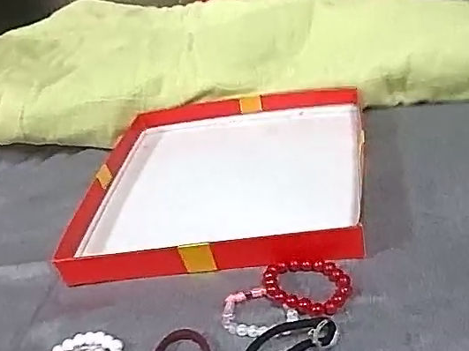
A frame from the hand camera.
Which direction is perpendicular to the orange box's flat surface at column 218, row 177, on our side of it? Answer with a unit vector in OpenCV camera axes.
x=-0.22, y=-0.84, z=-0.50
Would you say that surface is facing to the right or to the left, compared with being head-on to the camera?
left
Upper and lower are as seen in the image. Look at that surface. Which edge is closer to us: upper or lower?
the lower edge
